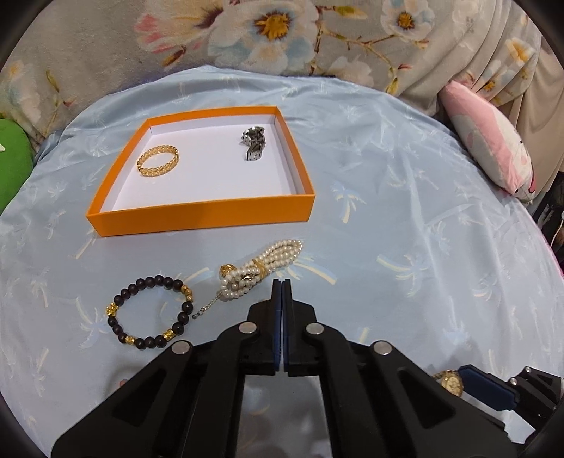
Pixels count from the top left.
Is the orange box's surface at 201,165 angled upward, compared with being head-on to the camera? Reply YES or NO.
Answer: YES
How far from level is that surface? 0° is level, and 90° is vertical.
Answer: 2 degrees
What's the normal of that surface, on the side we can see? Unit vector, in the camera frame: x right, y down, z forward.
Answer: (0.10, -0.60, -0.79)
